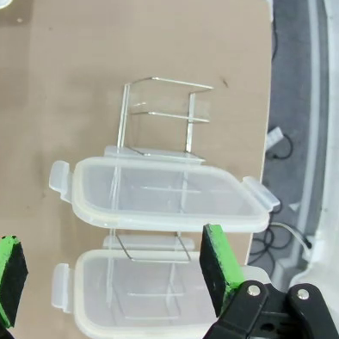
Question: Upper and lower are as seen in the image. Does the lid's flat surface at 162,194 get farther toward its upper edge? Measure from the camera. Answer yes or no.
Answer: Yes.

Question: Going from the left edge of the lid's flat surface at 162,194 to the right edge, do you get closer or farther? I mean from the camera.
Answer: Farther.

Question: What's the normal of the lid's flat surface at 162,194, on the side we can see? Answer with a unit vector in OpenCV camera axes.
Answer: x=0.19, y=-0.93, z=-0.33

